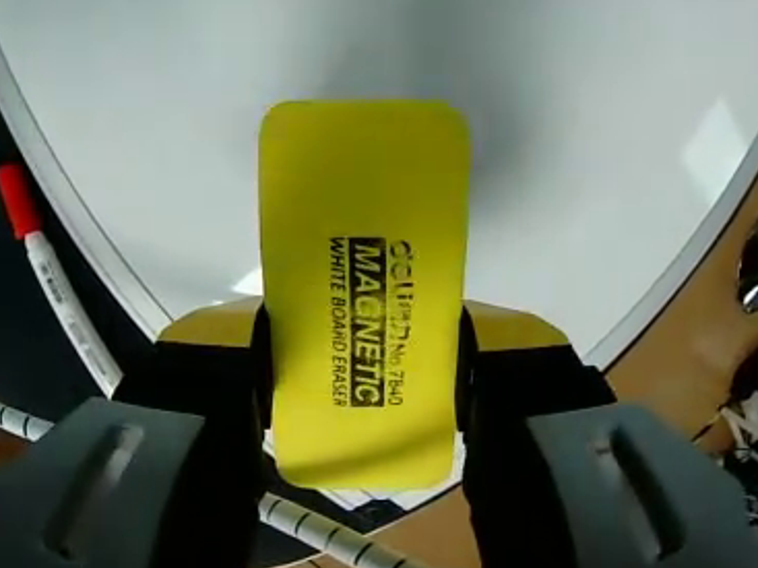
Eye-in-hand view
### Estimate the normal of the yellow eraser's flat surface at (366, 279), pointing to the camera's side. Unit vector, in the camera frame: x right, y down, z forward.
[0.04, 0.23, -0.97]

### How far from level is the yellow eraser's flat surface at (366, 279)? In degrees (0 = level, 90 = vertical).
6°

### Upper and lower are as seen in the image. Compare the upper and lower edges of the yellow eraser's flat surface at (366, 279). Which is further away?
the lower edge

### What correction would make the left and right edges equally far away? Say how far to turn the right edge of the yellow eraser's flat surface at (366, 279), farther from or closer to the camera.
turn it closer to the camera by 1°

